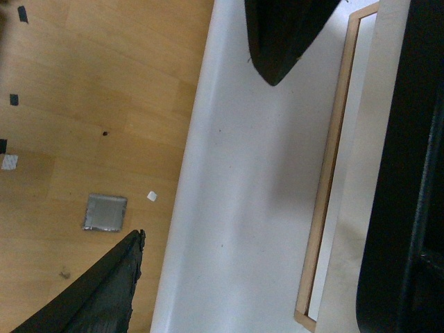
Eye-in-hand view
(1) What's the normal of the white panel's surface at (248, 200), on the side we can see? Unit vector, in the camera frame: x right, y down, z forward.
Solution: x=0.52, y=0.04, z=-0.86
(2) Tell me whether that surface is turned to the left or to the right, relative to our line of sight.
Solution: to the right
